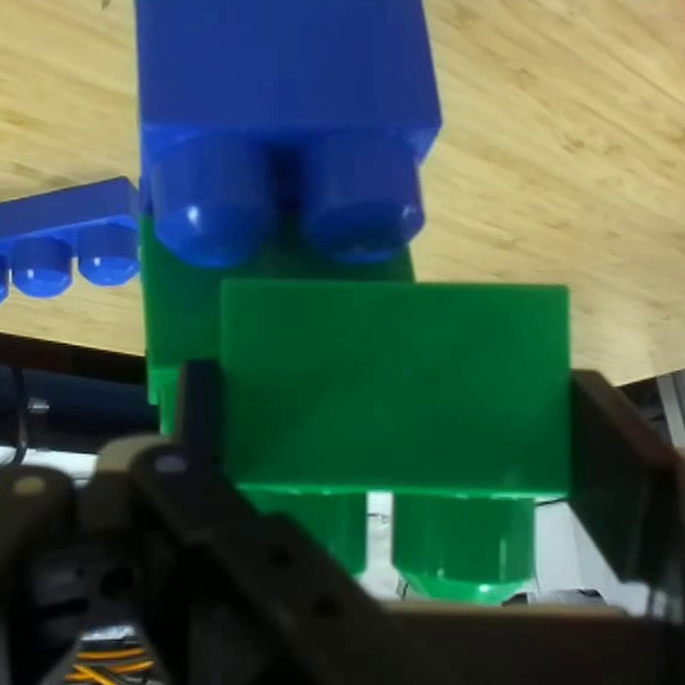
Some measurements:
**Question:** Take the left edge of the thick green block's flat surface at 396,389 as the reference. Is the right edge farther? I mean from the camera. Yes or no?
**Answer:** yes

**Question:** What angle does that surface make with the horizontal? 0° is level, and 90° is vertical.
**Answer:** 77°

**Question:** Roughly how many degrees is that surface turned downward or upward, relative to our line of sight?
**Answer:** up by 4°

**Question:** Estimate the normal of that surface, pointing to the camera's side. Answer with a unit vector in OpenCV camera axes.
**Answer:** (0.11, -0.12, -0.99)

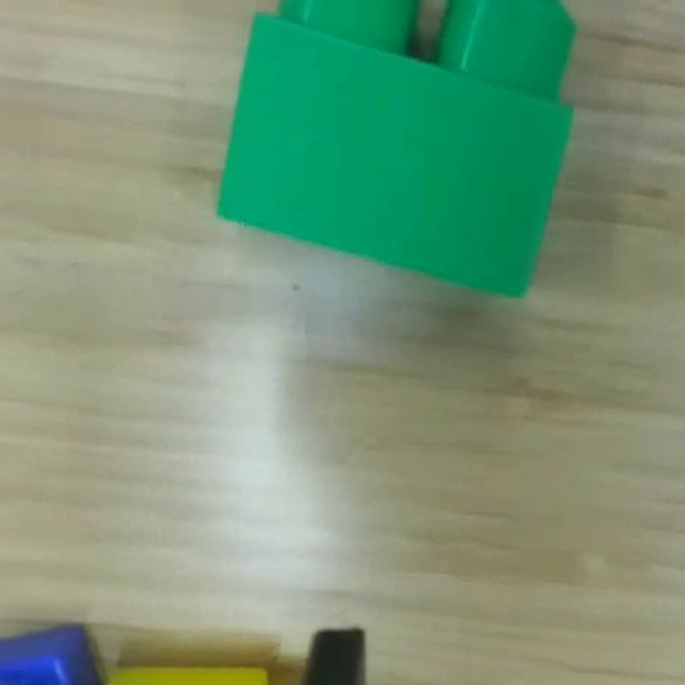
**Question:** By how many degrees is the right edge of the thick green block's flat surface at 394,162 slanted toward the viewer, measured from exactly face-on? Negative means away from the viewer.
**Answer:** 1

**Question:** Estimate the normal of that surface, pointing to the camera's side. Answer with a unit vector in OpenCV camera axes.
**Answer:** (-0.06, 0.13, -0.99)

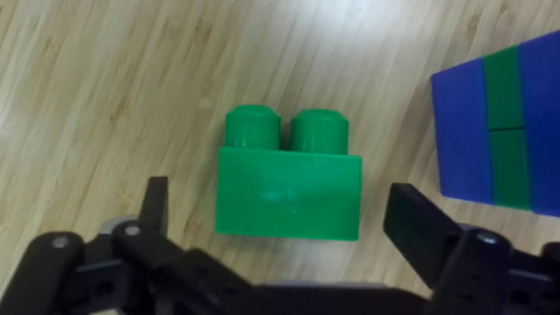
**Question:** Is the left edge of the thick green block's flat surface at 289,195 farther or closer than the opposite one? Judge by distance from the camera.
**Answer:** closer

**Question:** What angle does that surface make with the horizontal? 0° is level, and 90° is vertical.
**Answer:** 3°

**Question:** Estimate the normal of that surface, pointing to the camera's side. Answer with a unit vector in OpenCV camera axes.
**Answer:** (0.14, 0.02, -0.99)

